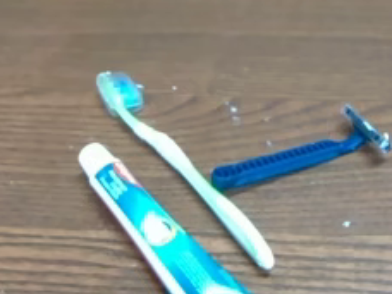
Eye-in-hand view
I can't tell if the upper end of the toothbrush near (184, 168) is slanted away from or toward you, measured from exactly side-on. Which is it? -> away
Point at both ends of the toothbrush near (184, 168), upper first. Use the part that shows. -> (97, 76) and (275, 263)
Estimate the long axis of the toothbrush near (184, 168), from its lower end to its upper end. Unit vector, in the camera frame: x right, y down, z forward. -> (-0.56, -0.54, 0.63)
